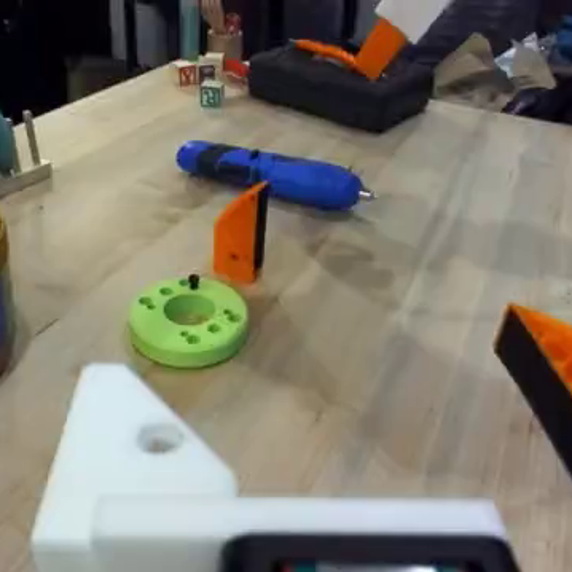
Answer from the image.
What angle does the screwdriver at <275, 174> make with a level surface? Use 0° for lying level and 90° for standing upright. 2°.
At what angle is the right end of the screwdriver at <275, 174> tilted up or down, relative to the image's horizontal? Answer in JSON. {"direction": "down", "degrees": 13}
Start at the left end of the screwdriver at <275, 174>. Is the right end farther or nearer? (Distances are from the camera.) Nearer.
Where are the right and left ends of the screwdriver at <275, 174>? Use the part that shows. <373, 197> and <178, 151>
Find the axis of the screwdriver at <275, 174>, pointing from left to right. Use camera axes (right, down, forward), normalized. x=0.91, y=0.29, z=-0.31
